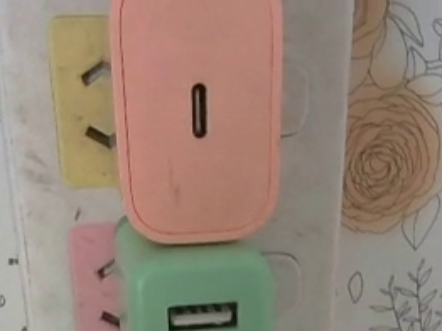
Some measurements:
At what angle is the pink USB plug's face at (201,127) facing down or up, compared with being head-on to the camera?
3° down.
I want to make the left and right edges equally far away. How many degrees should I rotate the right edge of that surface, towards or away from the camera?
Turn it 7° towards the camera.
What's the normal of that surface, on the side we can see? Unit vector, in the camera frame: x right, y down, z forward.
(0.16, 0.10, -0.98)
